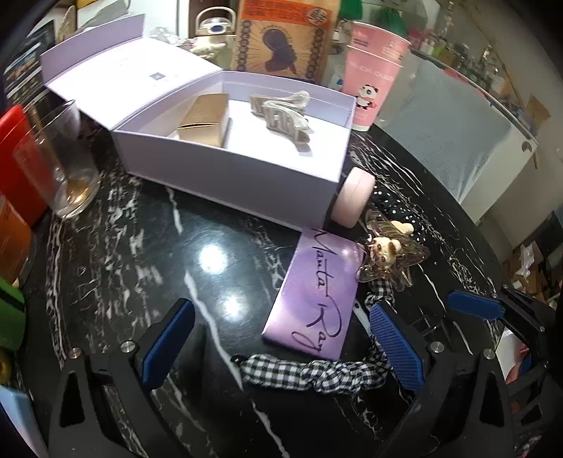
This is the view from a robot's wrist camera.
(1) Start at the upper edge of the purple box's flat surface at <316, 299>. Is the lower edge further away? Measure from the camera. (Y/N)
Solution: N
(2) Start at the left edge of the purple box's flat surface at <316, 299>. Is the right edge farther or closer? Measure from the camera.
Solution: farther
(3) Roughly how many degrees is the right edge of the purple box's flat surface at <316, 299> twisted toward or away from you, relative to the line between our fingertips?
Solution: away by 7°
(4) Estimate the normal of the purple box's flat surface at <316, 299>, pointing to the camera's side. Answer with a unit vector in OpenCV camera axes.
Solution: x=0.13, y=-0.57, z=-0.81
